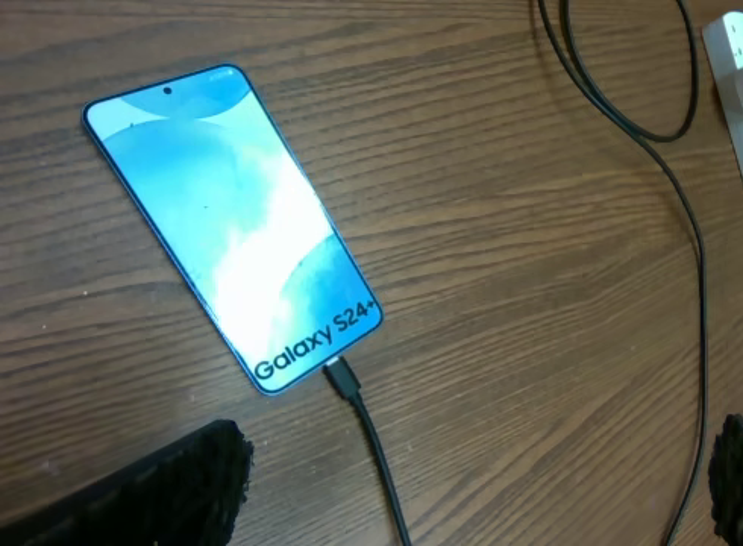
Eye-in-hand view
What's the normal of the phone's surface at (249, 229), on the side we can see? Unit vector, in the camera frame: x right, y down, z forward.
[0.29, -0.09, -0.95]
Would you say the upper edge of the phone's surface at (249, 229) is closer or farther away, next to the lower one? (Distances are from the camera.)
farther away
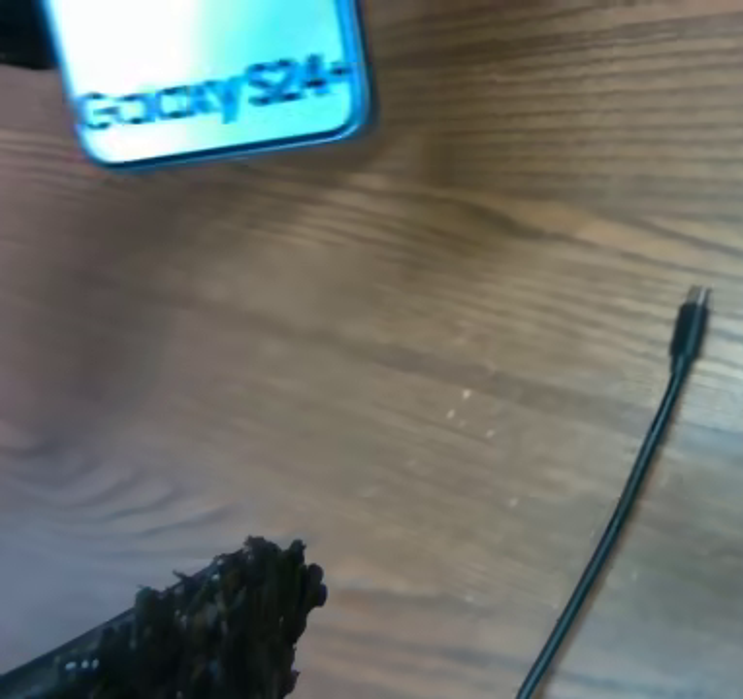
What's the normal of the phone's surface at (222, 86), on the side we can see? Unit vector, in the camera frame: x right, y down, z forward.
[-0.48, 0.19, -0.85]
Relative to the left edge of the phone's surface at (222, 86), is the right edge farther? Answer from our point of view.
no
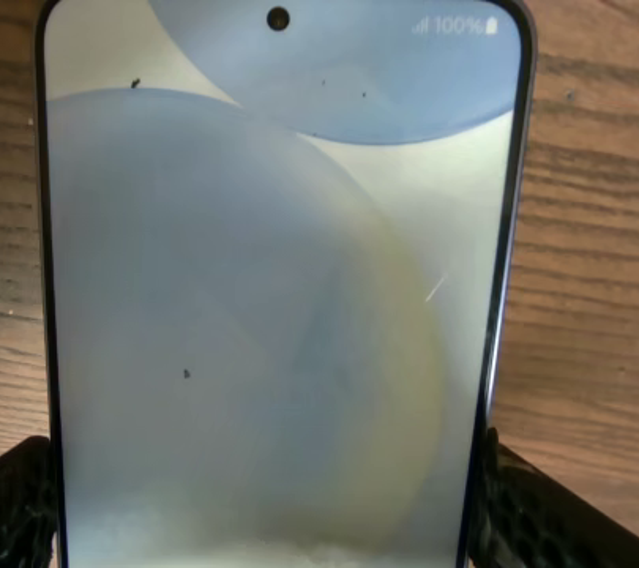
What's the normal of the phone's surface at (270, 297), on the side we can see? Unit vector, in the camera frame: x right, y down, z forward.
[0.07, 0.25, -0.97]
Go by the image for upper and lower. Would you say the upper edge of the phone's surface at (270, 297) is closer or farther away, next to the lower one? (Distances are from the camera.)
closer
